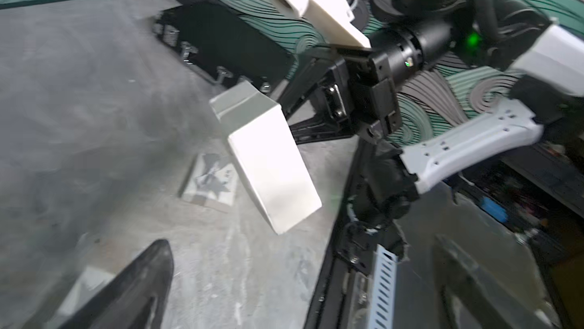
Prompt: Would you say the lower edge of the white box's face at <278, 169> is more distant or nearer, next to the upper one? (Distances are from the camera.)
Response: More distant.

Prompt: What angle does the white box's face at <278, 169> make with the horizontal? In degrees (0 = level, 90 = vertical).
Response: 55°.

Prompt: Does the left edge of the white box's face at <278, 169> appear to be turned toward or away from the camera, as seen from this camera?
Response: Toward.

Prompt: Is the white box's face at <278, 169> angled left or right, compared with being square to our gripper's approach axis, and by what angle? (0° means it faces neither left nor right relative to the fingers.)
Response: Right by 27°.

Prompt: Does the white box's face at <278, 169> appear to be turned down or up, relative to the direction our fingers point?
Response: Up.

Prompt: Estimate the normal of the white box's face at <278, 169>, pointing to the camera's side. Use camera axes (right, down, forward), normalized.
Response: (0.40, 0.34, -0.85)

